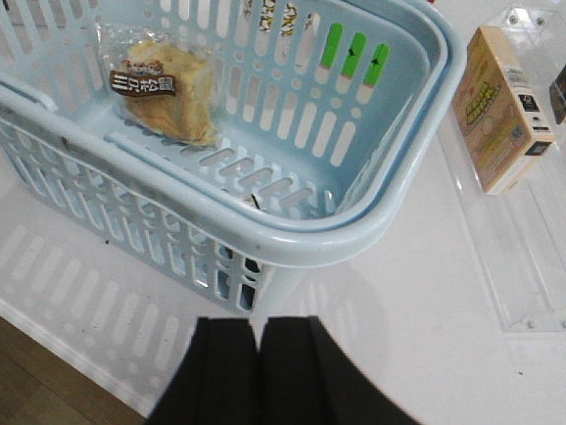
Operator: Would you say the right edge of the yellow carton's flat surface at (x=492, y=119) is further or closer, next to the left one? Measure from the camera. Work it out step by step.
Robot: Normal (right, down, forward): (-0.98, -0.02, -0.20)
Result: closer
